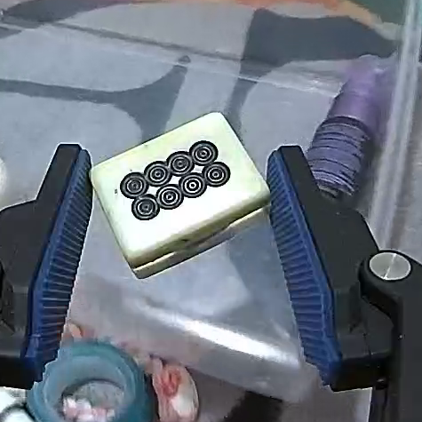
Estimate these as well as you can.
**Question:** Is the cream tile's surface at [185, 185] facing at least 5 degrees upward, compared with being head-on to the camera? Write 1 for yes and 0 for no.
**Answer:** 1

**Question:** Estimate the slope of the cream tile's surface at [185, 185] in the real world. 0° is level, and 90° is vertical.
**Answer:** 8 degrees

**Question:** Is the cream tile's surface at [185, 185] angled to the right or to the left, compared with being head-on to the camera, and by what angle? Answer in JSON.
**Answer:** {"direction": "left", "degrees": 6}

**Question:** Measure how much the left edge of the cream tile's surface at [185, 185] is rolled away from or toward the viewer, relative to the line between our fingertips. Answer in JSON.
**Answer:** {"direction": "away", "degrees": 7}

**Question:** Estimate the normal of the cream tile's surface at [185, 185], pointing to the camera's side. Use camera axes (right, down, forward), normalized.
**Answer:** (-0.06, -0.36, -0.93)

